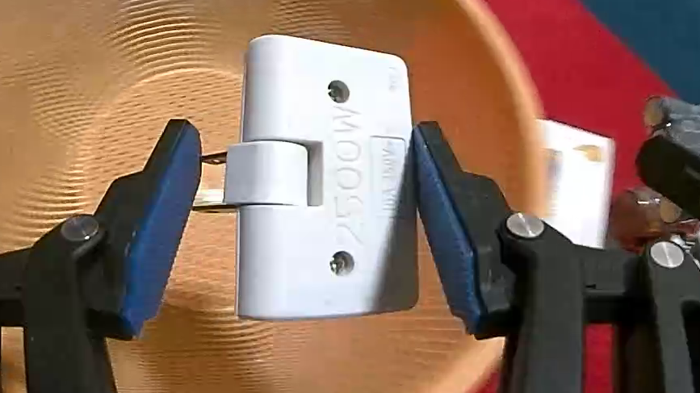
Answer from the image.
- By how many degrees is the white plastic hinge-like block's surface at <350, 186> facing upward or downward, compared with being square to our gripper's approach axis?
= Up by 37°.
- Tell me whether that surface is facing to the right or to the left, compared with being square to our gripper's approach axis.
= Right.
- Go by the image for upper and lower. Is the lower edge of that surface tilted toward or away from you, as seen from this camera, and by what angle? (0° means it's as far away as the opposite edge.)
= Toward by 1°.
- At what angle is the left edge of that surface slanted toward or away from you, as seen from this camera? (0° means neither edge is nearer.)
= Toward by 25°.
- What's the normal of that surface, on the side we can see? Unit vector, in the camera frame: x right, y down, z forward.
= [0.41, 0.00, -0.91]
